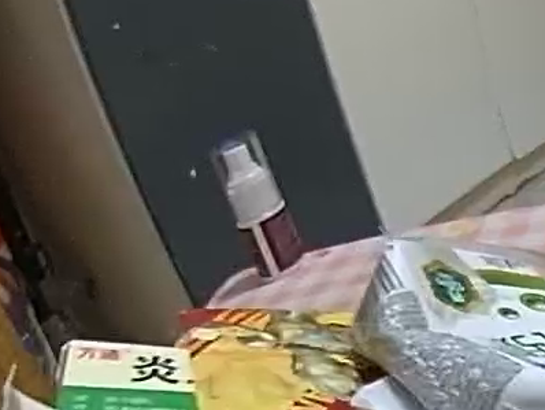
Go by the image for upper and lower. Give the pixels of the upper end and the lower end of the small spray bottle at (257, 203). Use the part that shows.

(229, 138) and (287, 268)

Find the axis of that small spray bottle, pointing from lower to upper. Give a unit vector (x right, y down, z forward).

x=-0.43, y=-0.90, z=-0.10

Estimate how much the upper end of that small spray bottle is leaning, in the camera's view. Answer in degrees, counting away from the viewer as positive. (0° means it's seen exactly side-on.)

-5

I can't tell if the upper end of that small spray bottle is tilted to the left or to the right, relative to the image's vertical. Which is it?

Left.

